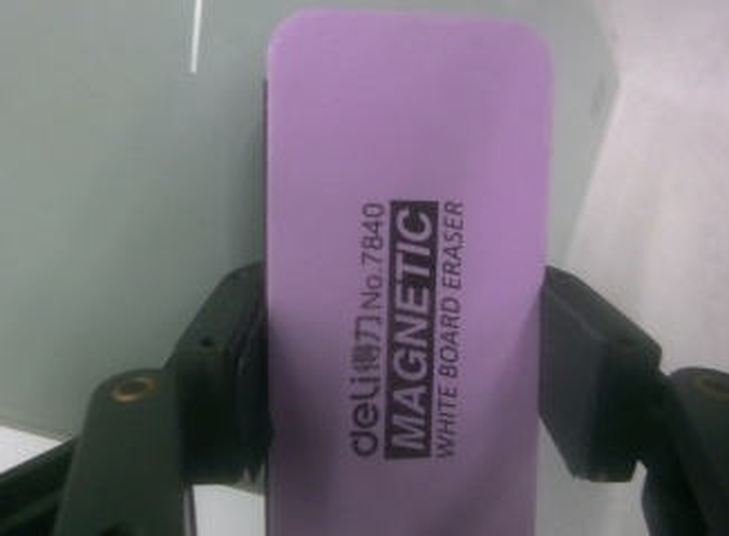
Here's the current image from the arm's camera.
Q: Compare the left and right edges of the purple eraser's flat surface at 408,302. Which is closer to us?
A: The left edge.
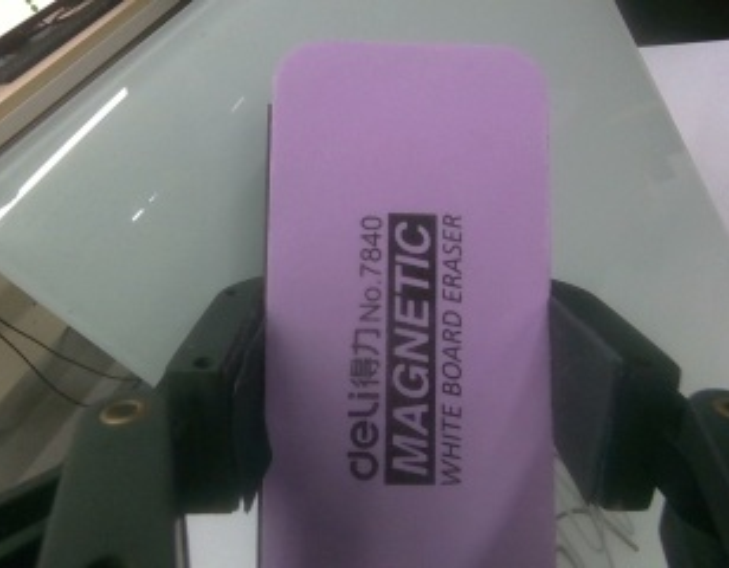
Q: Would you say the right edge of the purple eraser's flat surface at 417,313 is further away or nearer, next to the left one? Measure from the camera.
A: Further away.
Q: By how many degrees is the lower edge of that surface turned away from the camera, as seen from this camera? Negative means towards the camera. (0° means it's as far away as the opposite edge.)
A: 0
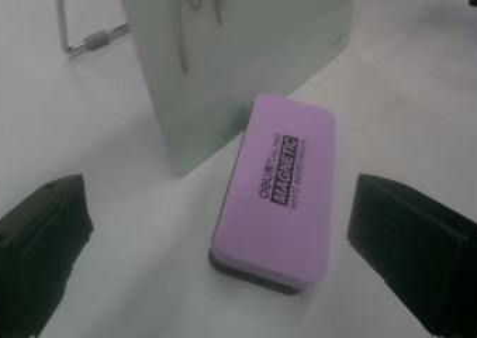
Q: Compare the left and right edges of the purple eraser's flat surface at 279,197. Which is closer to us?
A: The left edge.
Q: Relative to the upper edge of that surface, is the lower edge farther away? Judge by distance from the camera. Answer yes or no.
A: No.
